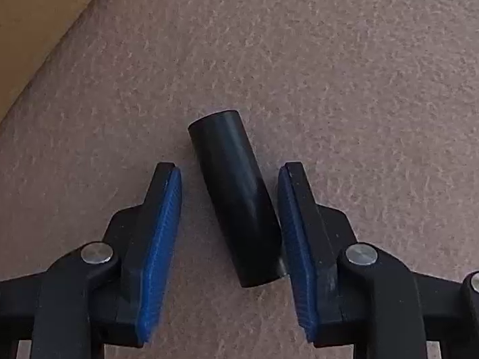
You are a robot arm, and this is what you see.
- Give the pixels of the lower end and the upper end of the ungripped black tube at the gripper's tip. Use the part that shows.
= (270, 282) and (210, 114)
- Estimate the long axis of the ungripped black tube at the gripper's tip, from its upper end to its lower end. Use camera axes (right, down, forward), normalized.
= x=0.33, y=0.94, z=-0.02
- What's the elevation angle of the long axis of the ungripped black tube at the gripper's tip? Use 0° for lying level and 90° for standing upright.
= 3°.
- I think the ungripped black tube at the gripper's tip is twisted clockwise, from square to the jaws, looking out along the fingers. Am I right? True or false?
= False.
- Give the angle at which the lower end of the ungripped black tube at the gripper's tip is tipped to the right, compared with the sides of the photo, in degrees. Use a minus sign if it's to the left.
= 19
